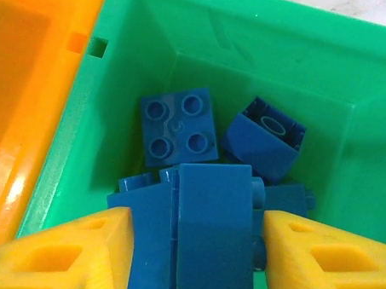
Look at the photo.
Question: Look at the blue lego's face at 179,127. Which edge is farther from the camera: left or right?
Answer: Left.

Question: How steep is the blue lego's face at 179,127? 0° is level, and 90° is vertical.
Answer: 0 deg.

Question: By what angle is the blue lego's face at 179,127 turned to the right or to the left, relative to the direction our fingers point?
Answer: Left by 9 deg.

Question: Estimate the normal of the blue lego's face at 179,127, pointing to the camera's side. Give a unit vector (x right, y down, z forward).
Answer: (-0.15, -0.05, -0.99)

